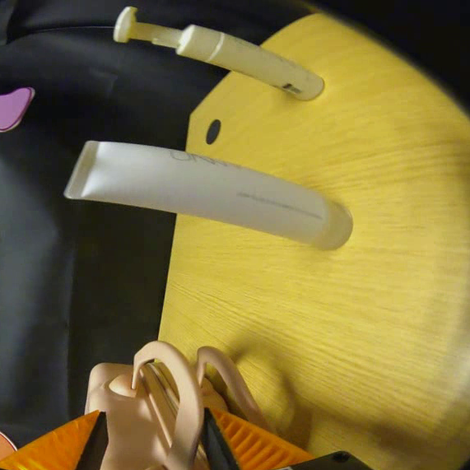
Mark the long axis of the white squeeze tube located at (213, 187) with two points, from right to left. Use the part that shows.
(349, 236) and (69, 163)

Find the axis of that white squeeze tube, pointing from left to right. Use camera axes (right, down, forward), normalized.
(0.88, 0.22, 0.42)

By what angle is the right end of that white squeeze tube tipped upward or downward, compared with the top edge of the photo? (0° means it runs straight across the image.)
downward by 15 deg

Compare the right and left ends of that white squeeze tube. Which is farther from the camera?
the right end

